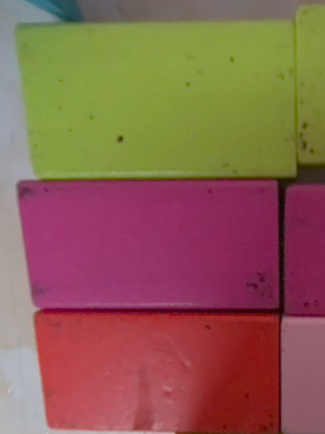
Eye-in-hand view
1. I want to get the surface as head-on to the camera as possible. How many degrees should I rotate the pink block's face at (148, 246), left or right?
Turn it 20 degrees right
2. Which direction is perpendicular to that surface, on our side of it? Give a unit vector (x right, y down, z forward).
x=-0.31, y=0.02, z=-0.95
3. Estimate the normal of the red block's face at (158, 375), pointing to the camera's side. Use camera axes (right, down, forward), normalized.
x=-0.31, y=0.02, z=-0.95
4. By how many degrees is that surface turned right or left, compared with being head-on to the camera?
19 degrees left
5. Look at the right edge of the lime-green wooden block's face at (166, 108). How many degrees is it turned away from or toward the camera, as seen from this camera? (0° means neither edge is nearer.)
18 degrees toward
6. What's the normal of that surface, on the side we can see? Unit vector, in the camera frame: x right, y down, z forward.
x=-0.32, y=0.02, z=-0.95
